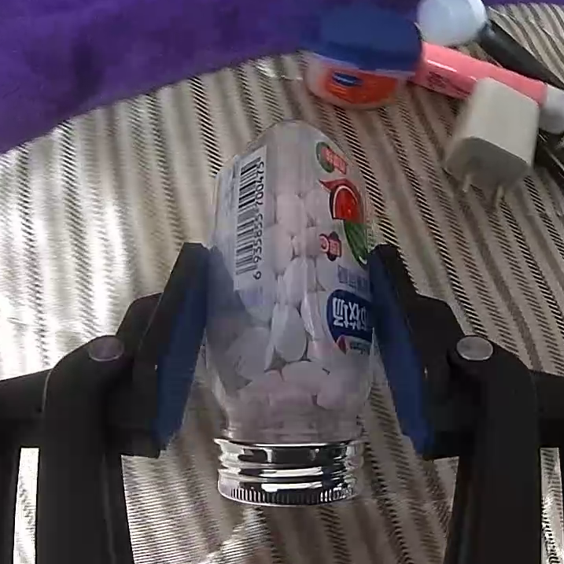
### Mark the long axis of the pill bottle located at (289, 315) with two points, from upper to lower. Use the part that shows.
(295, 122) and (283, 505)

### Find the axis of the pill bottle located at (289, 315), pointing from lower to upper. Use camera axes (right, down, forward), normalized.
x=0.03, y=-0.99, z=0.13

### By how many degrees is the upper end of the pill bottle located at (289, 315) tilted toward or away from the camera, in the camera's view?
away by 4 deg

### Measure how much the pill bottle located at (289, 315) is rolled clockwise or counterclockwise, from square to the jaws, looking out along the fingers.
clockwise by 2 deg

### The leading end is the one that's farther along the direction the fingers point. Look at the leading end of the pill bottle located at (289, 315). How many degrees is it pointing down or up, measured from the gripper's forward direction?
up by 49 deg

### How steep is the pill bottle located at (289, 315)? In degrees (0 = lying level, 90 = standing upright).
7 deg

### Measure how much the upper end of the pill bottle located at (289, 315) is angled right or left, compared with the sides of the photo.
right by 2 deg

